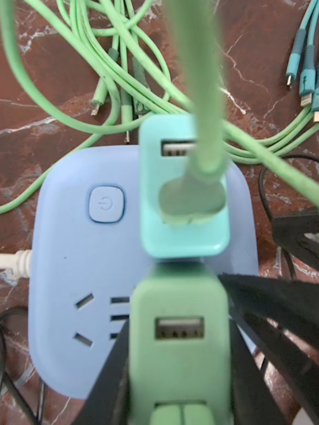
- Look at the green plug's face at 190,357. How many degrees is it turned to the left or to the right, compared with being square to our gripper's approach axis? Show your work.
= Normal (right, down, forward): [0.00, -0.07, -1.00]
Fingers: [0.06, -0.54, 0.84]
Result: To the right by 5°
